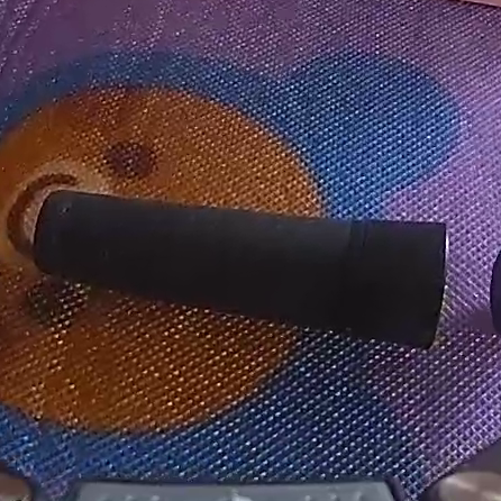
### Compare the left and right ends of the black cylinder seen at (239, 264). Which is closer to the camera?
the right end

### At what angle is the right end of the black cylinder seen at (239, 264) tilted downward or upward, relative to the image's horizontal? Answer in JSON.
{"direction": "down", "degrees": 9}

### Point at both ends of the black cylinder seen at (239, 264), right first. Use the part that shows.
(444, 292) and (35, 228)

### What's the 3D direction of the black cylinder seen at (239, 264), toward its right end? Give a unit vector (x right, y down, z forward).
x=0.91, y=0.14, z=-0.40

